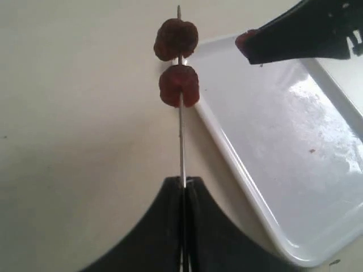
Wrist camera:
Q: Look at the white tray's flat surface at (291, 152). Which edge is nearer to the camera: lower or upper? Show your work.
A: Normal (right, down, forward): x=0.22, y=-0.42, z=-0.88
Result: Lower
